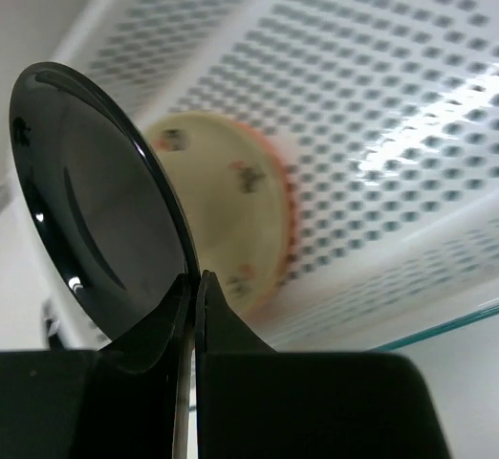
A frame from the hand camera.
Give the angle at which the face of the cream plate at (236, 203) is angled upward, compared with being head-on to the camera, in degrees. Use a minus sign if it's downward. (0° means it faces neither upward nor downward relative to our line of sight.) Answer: 0
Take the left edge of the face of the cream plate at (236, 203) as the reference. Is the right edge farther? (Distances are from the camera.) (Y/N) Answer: N
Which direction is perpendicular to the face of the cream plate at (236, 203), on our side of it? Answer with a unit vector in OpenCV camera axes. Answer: [-0.45, 0.05, -0.89]
